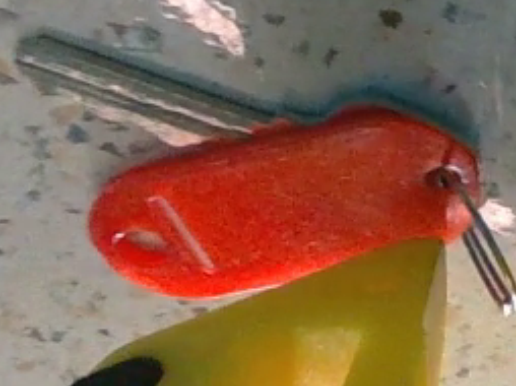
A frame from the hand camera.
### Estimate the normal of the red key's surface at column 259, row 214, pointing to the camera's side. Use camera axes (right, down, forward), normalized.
[-0.19, 0.63, -0.75]

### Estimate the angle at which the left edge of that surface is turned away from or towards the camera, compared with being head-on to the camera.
away by 14 deg

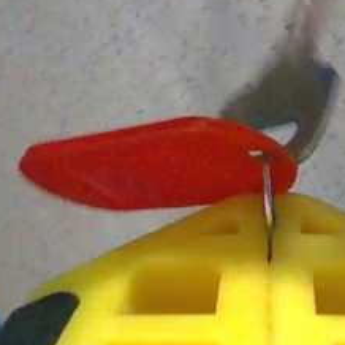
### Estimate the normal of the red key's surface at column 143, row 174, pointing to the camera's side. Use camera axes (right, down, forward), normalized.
[-0.18, 0.85, -0.50]

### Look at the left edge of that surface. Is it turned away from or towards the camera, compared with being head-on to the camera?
away

